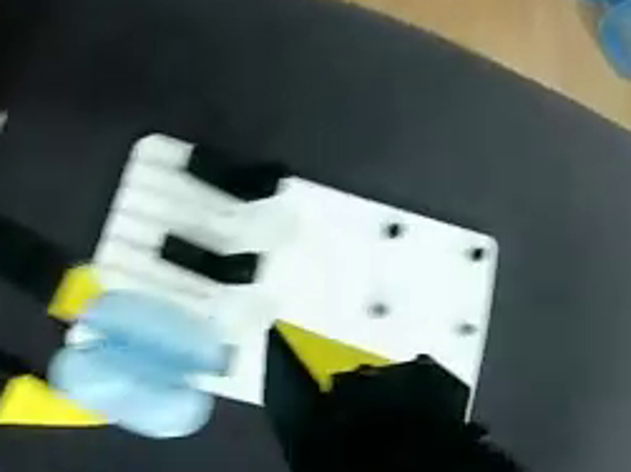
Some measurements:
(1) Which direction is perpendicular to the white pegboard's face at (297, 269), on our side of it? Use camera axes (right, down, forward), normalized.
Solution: x=0.32, y=-0.23, z=-0.92
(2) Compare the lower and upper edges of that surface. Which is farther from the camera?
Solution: The upper edge
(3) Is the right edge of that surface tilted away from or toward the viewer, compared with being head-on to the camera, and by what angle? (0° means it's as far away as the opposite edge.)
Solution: Away from the viewer by 17 degrees
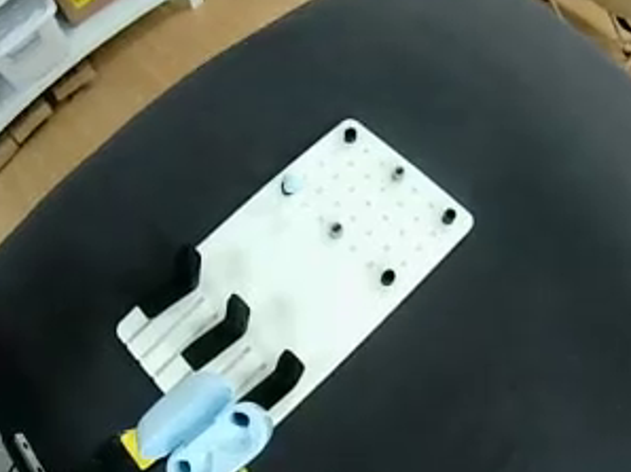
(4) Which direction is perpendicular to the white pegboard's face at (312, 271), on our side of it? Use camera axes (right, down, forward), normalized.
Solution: x=-0.05, y=-0.39, z=-0.92
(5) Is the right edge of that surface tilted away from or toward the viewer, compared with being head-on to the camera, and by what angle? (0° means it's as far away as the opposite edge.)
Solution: Toward the viewer by 4 degrees
